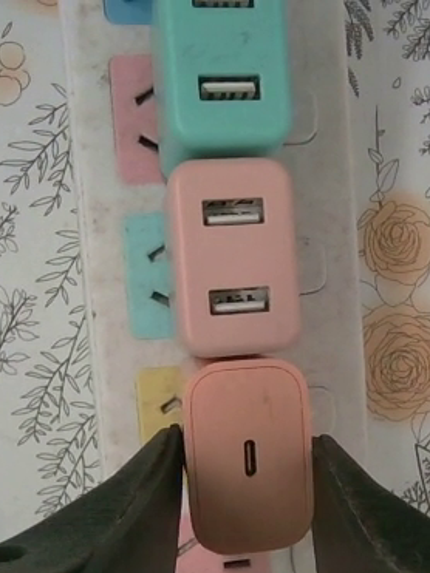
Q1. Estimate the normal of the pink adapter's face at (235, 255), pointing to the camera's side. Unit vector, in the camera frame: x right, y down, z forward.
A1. [0.11, -0.04, -0.99]

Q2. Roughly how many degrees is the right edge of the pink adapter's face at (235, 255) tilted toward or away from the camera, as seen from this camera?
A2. away from the camera by 8°

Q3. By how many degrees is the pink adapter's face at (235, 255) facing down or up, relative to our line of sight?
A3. up by 5°

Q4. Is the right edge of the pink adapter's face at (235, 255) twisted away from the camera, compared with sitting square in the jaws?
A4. yes

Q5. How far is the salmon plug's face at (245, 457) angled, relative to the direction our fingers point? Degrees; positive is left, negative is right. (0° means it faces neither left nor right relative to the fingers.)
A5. -11

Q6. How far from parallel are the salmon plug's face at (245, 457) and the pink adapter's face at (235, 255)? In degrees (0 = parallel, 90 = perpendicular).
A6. 2°

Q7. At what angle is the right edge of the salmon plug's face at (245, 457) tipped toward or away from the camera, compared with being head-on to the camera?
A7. away from the camera by 7°

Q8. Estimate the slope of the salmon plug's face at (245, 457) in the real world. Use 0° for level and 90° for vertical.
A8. 2°

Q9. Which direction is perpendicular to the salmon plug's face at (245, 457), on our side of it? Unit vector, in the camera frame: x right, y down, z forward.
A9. [0.07, -0.03, -1.00]

